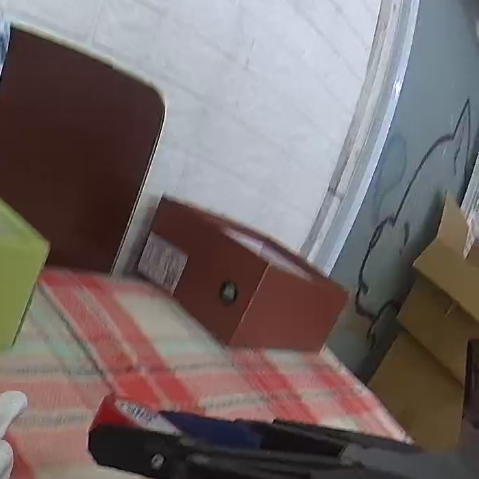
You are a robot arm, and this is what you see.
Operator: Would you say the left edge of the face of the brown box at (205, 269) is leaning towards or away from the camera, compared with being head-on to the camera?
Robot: Away
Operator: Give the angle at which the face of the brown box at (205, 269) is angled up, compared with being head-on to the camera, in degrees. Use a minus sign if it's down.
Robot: 7
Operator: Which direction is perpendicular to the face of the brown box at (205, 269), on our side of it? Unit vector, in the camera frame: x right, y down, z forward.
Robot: (-0.51, -0.15, -0.84)
